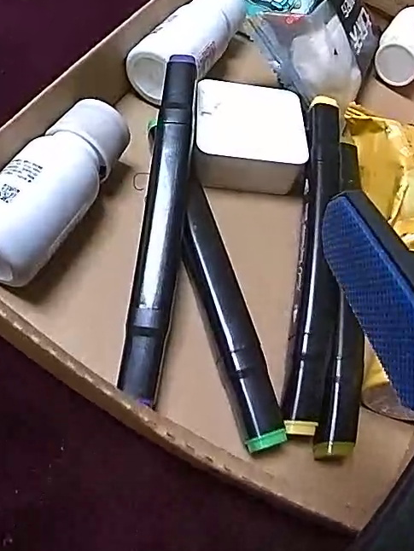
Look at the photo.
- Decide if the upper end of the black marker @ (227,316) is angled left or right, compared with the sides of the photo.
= left
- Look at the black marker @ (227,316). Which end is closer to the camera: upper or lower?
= lower
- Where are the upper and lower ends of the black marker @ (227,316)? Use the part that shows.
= (183,182) and (267,449)
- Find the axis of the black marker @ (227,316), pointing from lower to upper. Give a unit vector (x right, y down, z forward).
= (-0.29, -0.91, 0.30)
